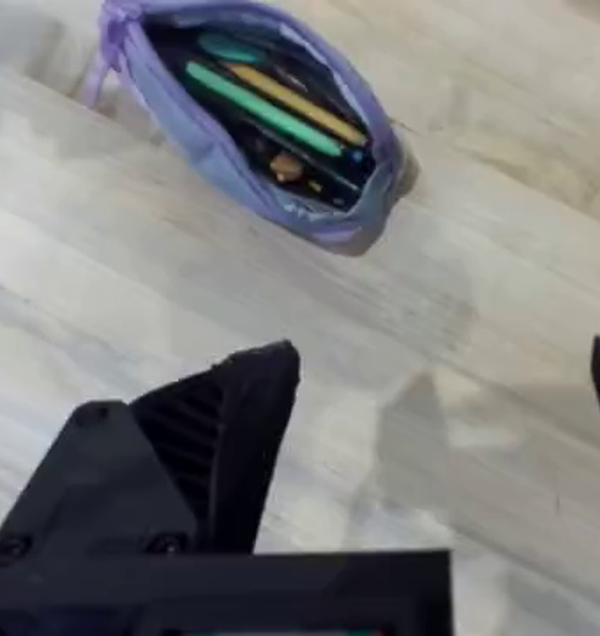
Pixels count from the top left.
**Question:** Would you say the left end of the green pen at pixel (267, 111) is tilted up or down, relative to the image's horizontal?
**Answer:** up

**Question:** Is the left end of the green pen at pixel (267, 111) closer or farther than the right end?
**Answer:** farther

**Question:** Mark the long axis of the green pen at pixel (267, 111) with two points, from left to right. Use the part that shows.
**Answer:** (186, 65) and (341, 154)

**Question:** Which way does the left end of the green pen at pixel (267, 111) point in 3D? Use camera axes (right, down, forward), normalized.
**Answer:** [-0.85, -0.50, 0.18]

